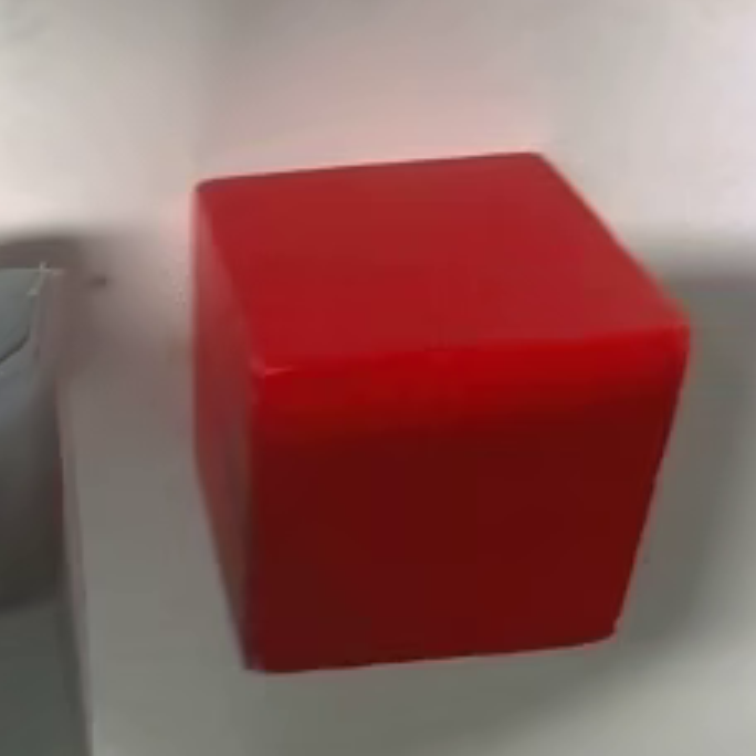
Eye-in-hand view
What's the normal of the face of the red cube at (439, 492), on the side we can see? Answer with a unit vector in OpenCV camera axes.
[0.27, 0.54, -0.80]

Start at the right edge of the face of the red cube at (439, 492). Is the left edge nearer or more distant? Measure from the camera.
Nearer.

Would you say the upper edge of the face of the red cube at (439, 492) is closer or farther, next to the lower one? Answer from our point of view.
Closer.

